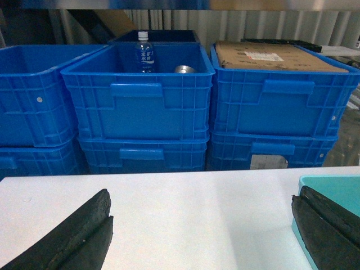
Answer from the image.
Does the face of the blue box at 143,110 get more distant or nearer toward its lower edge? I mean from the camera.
More distant.
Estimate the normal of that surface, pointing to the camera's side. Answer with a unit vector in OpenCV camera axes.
x=-0.01, y=0.54, z=-0.84
